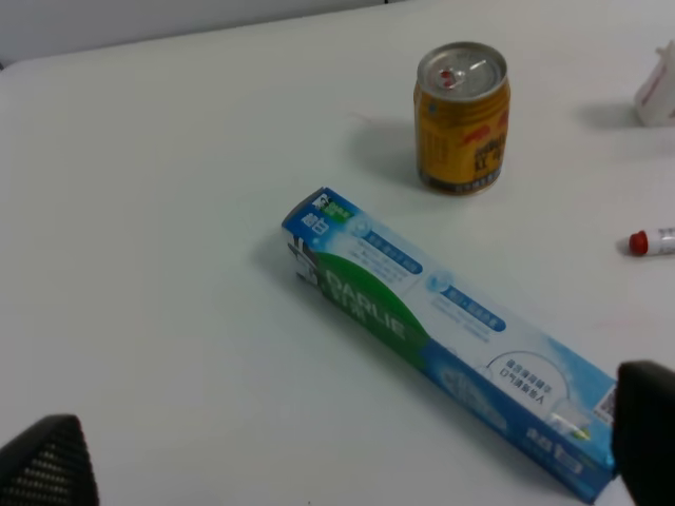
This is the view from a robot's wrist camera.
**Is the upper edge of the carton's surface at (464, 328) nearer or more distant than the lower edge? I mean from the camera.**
More distant.

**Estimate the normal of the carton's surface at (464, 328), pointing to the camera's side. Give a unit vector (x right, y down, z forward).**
x=-0.12, y=-0.60, z=-0.79

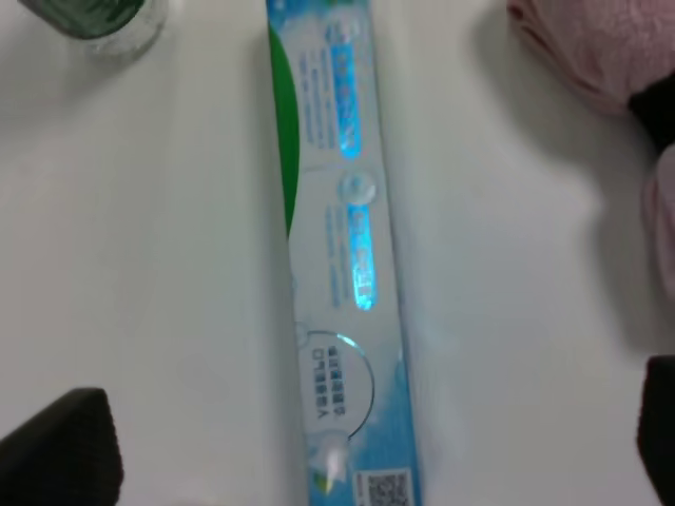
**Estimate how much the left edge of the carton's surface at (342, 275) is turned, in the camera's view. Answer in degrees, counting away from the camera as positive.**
5

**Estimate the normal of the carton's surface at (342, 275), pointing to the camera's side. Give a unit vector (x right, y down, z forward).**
x=-0.09, y=-0.13, z=-0.99

